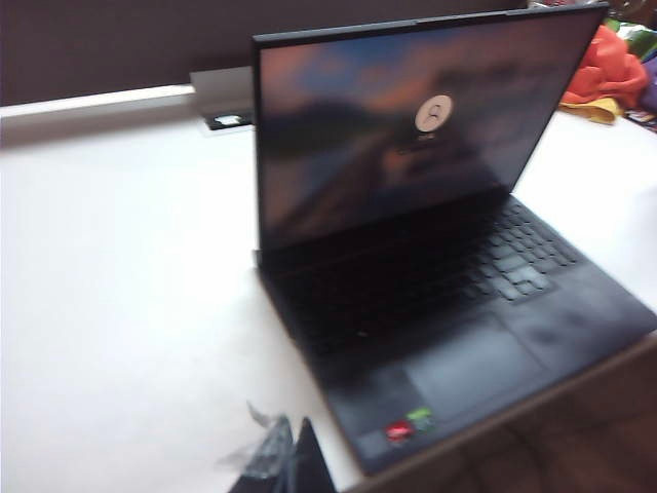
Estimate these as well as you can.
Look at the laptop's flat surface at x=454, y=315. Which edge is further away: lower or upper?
upper

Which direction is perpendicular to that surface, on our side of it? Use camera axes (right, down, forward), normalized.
(0.06, -0.73, -0.68)

